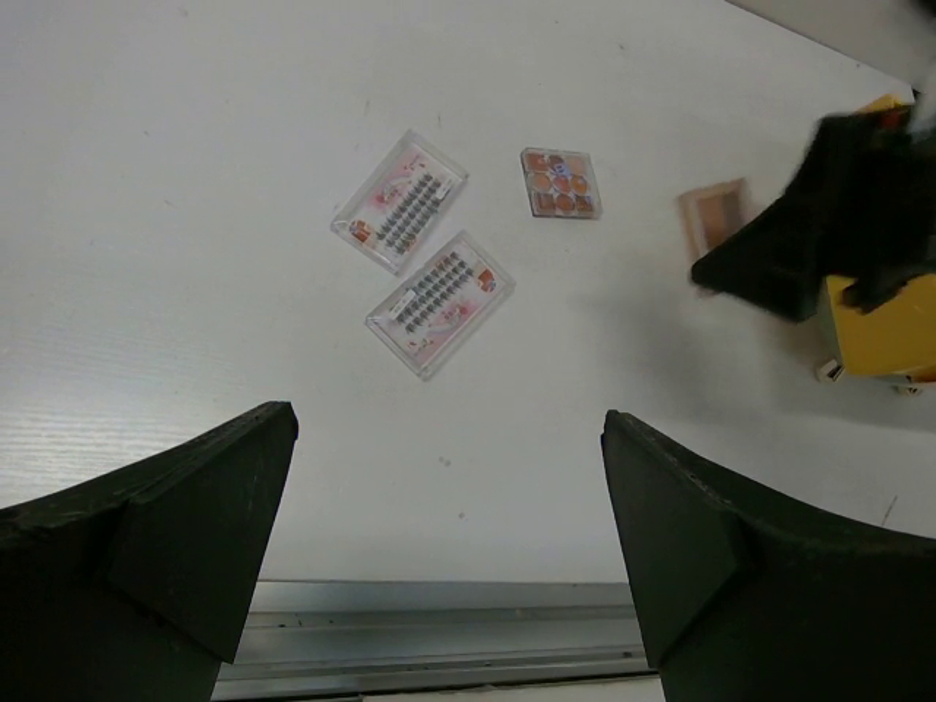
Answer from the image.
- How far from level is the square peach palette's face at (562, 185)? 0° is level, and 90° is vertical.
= 0°
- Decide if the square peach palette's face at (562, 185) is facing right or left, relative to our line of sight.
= right
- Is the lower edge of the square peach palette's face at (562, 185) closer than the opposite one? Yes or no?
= yes
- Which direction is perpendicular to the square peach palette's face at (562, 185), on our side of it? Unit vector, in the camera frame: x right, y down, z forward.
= (0.37, -0.29, -0.89)
